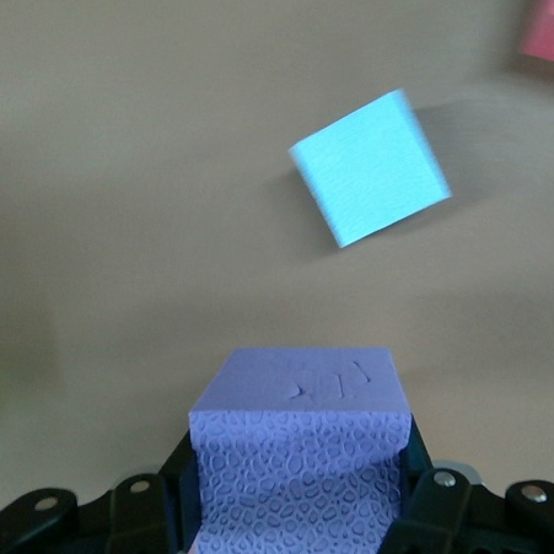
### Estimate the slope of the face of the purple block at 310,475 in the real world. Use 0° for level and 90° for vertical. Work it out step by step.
Normal (right, down, forward): (-0.14, 0.18, -0.97)
Up: (-0.23, 0.15, -0.96)
Result: 6°.

